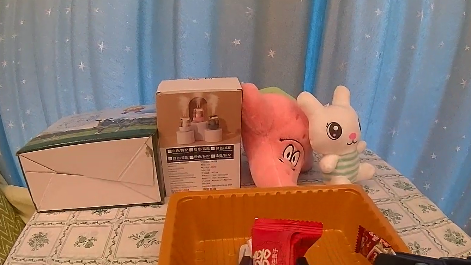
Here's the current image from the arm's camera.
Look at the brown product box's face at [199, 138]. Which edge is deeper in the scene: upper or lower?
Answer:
the lower edge
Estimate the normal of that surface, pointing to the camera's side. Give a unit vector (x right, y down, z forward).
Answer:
(0.11, 0.32, -0.94)
